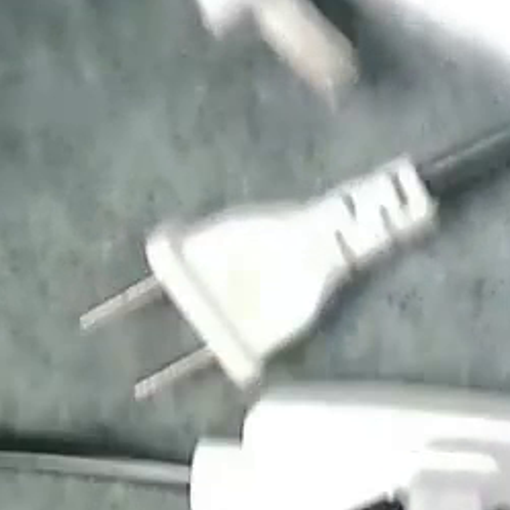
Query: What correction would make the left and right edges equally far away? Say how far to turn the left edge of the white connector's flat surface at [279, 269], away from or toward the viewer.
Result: turn it 9 degrees toward the viewer
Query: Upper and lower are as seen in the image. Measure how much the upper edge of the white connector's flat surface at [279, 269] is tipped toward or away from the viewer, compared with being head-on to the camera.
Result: 3 degrees toward
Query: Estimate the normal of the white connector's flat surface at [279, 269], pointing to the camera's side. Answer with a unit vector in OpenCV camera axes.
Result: (-0.18, 0.04, -0.98)
